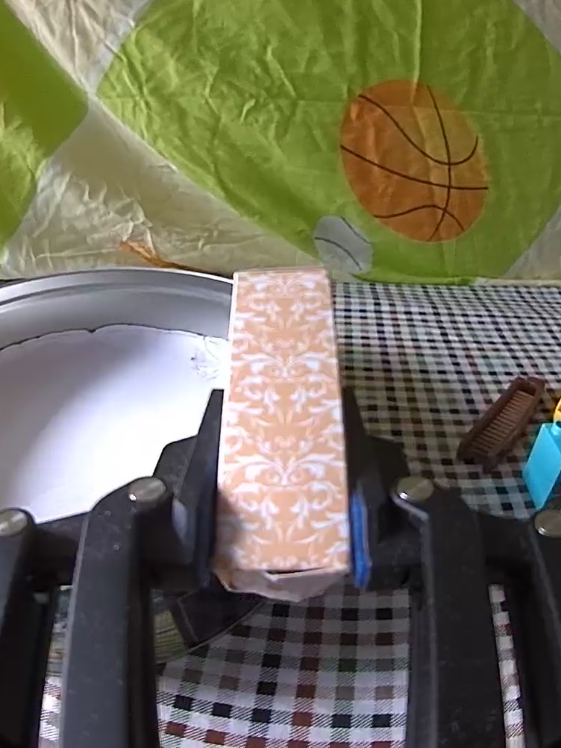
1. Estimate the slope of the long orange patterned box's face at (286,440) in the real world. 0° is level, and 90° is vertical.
25 degrees.
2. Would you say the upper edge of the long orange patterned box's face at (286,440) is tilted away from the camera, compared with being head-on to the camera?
Yep.
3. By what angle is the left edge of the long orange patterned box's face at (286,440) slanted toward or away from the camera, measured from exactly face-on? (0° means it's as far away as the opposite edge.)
4 degrees away from the camera.
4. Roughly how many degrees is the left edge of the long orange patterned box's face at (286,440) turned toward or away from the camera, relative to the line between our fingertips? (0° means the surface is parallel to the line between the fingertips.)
5 degrees away from the camera.
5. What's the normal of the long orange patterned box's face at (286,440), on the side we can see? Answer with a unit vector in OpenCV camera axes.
x=-0.07, y=-0.53, z=-0.84
